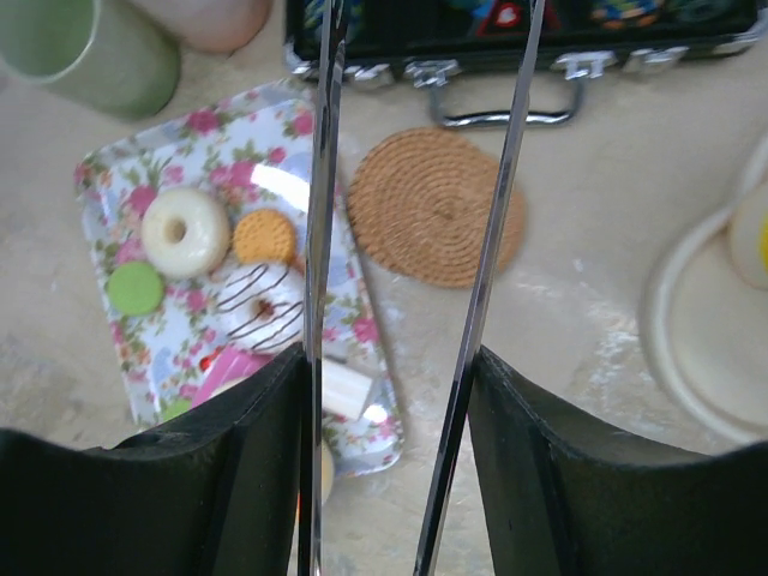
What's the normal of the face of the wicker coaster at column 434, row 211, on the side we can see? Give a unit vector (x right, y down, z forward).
(-0.21, 0.00, -0.98)

